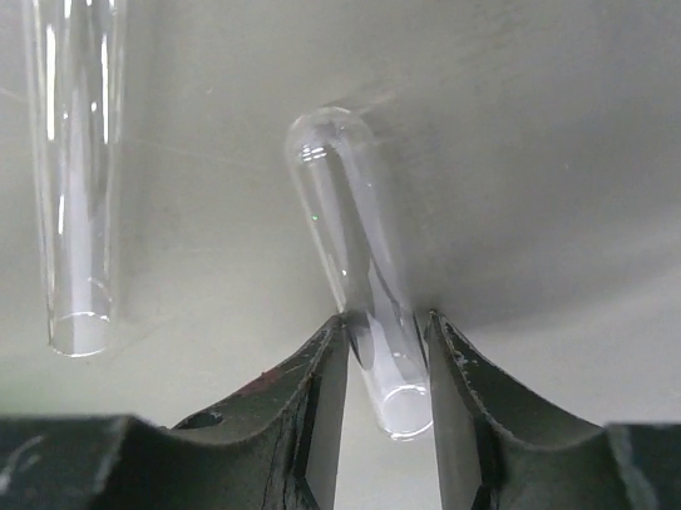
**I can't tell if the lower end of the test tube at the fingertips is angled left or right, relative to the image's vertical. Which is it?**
right

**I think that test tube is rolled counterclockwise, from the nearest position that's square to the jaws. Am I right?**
yes

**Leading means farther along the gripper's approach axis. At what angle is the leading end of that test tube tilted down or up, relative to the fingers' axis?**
up by 73°

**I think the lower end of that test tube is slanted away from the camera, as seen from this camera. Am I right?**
yes

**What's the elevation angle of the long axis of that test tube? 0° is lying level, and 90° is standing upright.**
1°

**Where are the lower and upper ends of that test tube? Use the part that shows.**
(413, 438) and (320, 109)

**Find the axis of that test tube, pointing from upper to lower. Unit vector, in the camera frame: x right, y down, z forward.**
(0.25, 0.82, 0.51)

